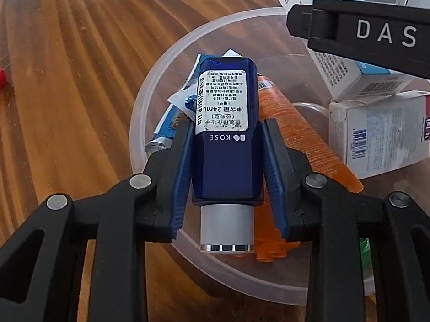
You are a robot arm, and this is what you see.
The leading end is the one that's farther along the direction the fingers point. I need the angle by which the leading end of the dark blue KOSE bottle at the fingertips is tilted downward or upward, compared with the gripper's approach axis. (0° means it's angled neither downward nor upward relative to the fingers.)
Up by 40°

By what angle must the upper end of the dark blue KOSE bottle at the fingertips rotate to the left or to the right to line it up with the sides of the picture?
Turn it left by 1°

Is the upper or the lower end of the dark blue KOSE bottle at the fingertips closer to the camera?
Lower

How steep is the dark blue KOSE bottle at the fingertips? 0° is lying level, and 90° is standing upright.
13°

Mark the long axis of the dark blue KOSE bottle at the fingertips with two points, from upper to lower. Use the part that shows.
(228, 57) and (224, 252)

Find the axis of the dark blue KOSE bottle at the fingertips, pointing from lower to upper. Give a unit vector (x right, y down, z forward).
[0.03, -0.97, 0.23]

